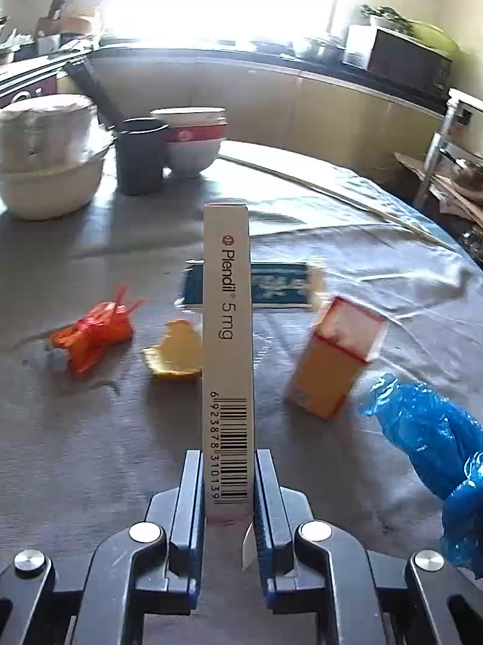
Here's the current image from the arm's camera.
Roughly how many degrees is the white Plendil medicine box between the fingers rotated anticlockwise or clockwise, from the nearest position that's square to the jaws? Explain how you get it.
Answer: Ends: upper (230, 201); lower (227, 521)
Axis, lower to upper (right, down, forward): x=0.00, y=-0.97, z=0.25
Fingers: x=-0.06, y=-0.15, z=0.99
Result: clockwise by 1°
